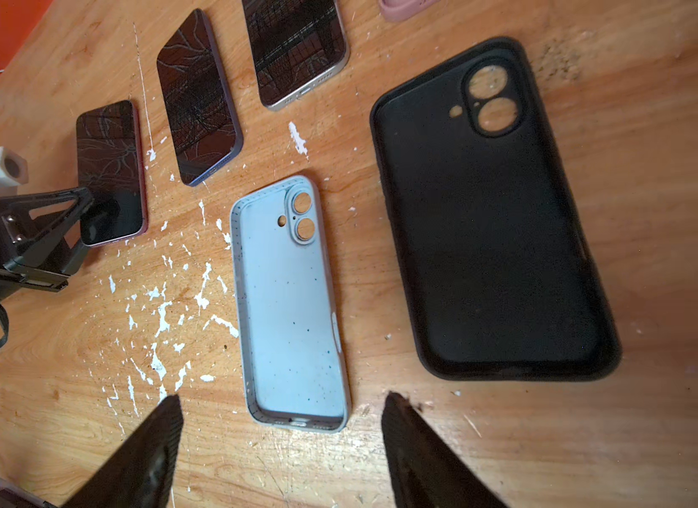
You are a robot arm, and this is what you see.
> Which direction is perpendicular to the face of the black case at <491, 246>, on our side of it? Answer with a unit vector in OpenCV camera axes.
[-0.34, -0.06, -0.94]
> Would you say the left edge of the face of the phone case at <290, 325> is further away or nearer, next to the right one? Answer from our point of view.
further away
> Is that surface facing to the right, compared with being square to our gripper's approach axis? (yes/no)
no
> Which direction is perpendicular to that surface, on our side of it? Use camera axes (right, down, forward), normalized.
[-0.32, -0.07, -0.95]
